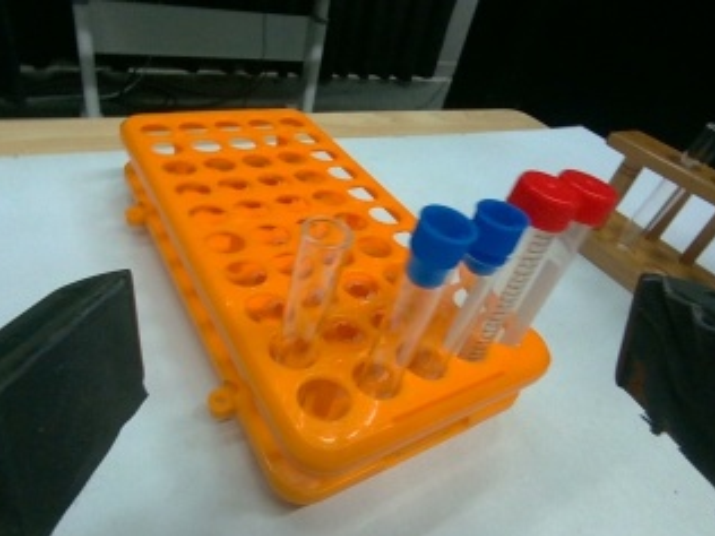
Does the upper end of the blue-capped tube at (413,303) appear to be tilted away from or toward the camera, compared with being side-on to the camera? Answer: toward
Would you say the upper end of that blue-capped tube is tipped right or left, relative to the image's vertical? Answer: right
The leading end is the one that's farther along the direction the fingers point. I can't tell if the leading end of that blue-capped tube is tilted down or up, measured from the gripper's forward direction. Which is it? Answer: down
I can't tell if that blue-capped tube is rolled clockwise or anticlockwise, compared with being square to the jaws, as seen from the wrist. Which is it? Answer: clockwise
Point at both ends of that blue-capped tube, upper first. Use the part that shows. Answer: (454,210) and (372,395)
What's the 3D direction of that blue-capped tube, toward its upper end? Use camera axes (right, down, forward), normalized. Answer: [0.22, -0.71, -0.67]
